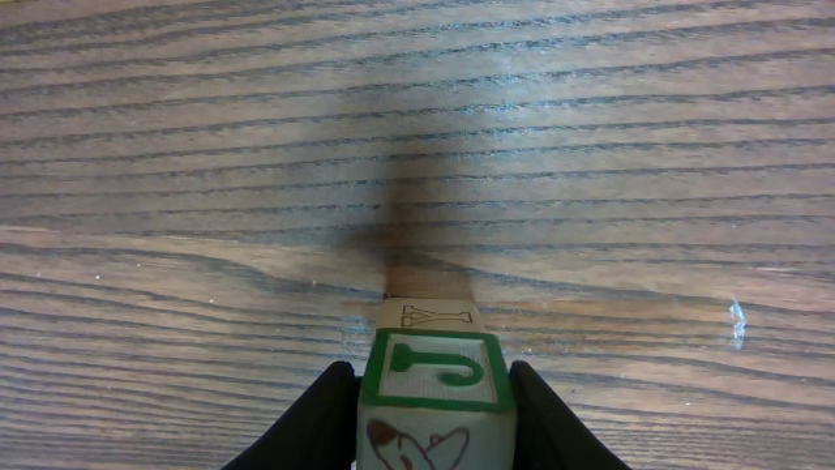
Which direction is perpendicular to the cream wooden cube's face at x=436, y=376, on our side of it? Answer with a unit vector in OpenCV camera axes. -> [0.05, -0.96, -0.27]
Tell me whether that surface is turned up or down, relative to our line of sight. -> Up.
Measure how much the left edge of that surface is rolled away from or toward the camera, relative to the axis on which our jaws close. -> 2 degrees toward.
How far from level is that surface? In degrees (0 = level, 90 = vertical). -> 83 degrees.
